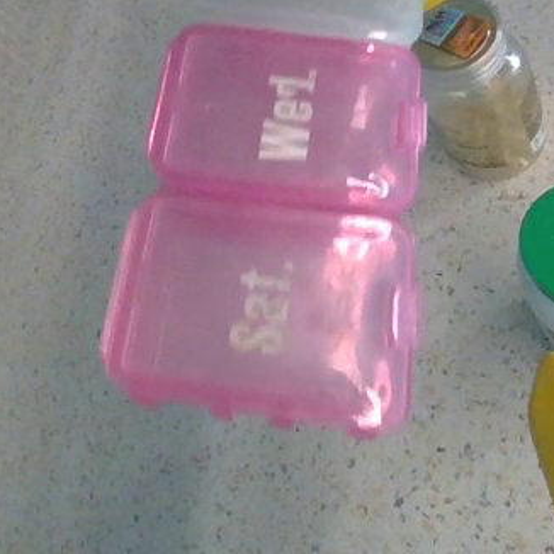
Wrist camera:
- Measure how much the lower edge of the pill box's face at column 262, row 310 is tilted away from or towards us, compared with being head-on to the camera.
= Towards us by 13 deg.
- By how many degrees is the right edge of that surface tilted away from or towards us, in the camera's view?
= Away from us by 1 deg.
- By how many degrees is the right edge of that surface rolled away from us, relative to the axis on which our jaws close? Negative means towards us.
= 0
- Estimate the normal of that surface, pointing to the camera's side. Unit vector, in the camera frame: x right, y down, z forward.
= [0.04, -0.28, -0.96]
